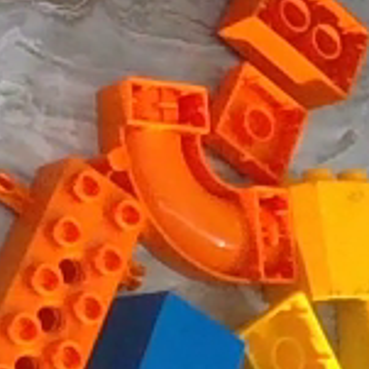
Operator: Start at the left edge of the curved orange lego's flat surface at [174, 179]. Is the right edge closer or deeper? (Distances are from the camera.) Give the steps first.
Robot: Normal (right, down, forward): [0.56, -0.10, -0.83]
Result: Deeper.
